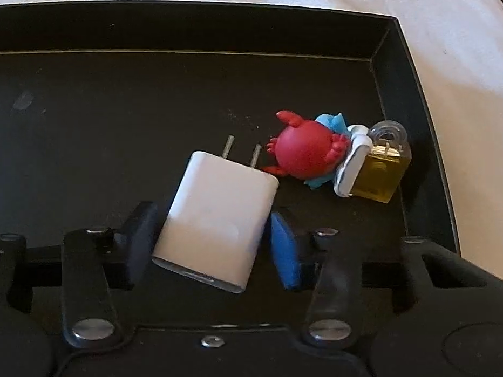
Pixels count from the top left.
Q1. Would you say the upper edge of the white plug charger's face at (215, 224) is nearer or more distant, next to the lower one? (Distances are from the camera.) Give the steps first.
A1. Normal (right, down, forward): [0.12, -0.30, -0.95]
Result: More distant

